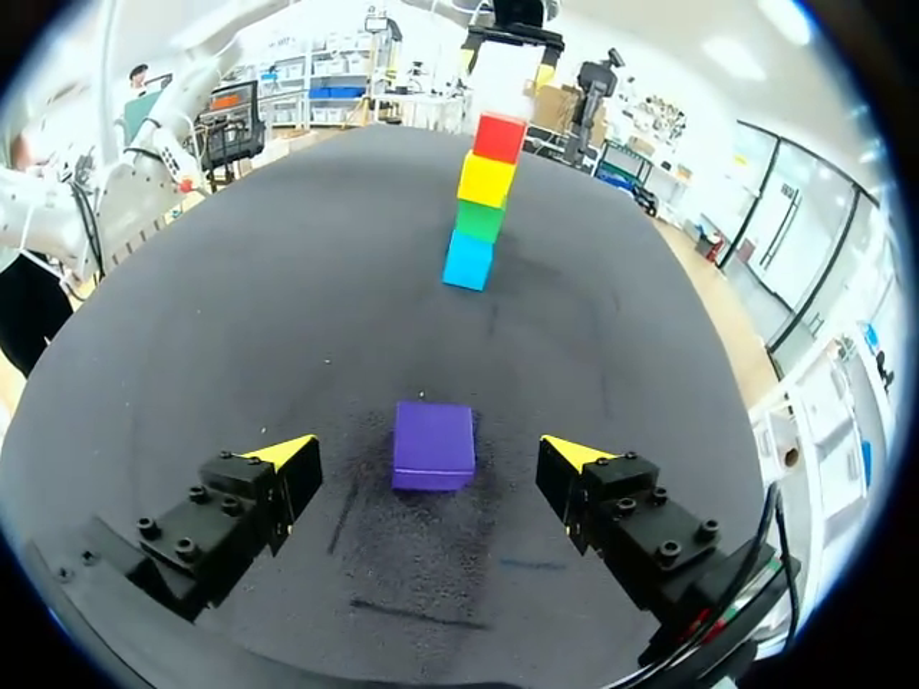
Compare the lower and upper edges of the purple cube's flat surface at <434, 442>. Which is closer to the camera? the lower edge
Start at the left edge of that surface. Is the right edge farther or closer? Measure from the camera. farther
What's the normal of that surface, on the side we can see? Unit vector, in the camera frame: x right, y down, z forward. (0.20, -0.63, -0.75)
